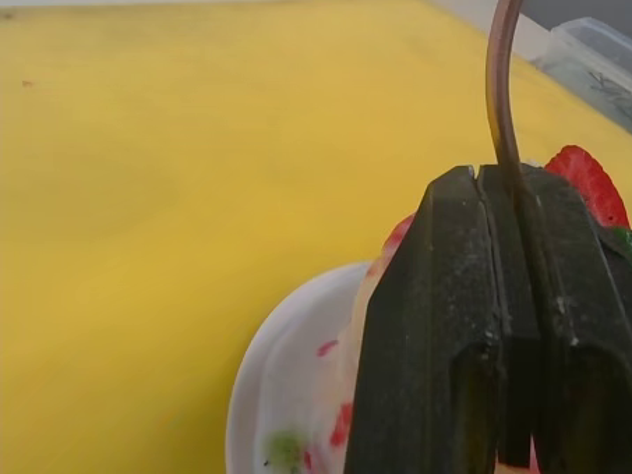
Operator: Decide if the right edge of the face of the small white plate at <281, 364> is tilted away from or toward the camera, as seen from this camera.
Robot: Away
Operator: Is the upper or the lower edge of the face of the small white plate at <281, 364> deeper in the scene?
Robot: Upper
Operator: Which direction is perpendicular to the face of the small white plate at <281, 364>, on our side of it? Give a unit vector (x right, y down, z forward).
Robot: (0.23, -0.65, -0.72)
